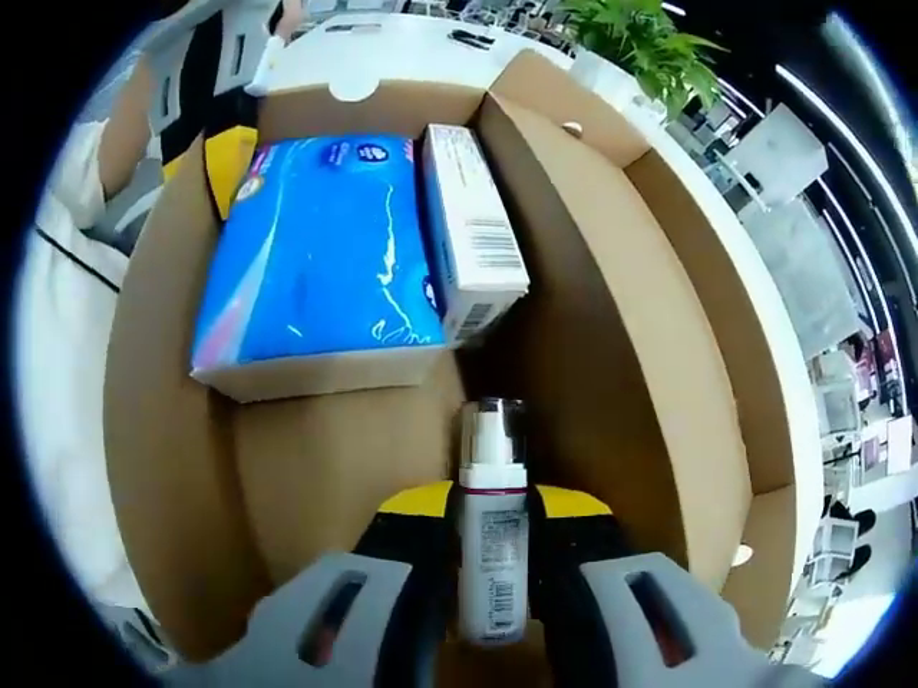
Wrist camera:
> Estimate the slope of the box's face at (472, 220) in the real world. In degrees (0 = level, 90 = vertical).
4 deg
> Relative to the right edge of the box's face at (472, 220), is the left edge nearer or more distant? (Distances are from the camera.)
Nearer
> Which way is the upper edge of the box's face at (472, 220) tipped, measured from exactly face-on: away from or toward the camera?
Away from the camera
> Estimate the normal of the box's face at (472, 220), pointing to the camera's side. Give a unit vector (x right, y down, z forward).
(0.20, -0.37, -0.91)
